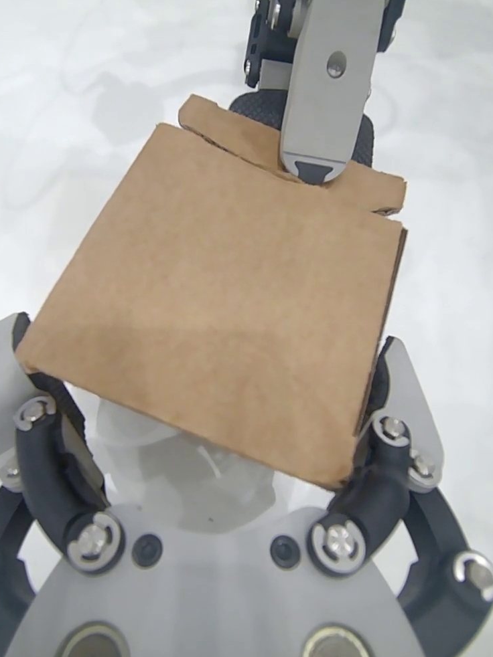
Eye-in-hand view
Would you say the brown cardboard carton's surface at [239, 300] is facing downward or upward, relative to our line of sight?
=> Upward
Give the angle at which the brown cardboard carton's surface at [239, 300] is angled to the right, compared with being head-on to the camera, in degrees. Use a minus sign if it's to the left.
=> 11
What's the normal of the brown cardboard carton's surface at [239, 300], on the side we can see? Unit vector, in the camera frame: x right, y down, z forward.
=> [0.20, -0.30, -0.93]
